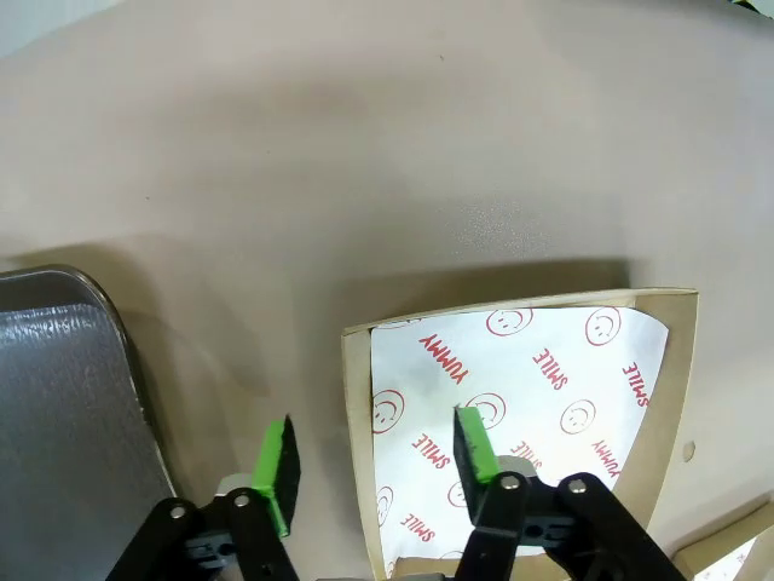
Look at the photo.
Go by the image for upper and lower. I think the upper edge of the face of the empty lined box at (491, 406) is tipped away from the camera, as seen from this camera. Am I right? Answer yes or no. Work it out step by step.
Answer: Normal (right, down, forward): [0.06, 0.24, -0.97]
Result: No
